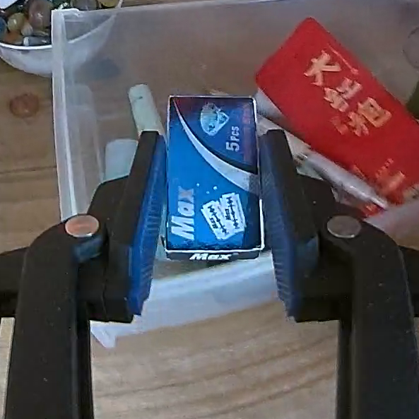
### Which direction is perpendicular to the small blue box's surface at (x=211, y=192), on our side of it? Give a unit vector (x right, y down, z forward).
x=0.05, y=-0.15, z=-0.99

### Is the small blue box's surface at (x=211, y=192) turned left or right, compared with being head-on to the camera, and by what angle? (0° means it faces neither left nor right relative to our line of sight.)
Right by 3°

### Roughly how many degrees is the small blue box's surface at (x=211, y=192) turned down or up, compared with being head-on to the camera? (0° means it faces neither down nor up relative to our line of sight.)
Up by 11°

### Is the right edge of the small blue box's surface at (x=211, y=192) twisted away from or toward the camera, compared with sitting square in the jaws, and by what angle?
Away by 3°

